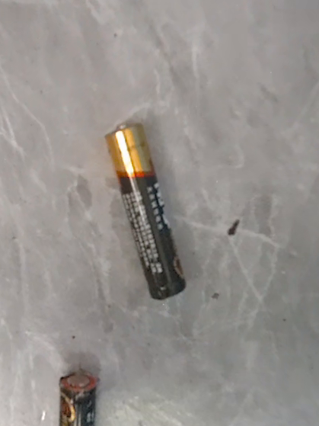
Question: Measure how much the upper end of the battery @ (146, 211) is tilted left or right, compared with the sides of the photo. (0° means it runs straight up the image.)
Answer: Left by 16°.

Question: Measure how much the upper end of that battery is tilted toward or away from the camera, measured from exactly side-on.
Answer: Toward by 6°.

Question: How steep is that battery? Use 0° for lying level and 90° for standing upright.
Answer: 1°.

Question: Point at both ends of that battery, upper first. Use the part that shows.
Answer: (121, 125) and (170, 297)

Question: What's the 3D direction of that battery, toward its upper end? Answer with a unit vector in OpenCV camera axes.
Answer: [-0.29, -0.95, -0.12]

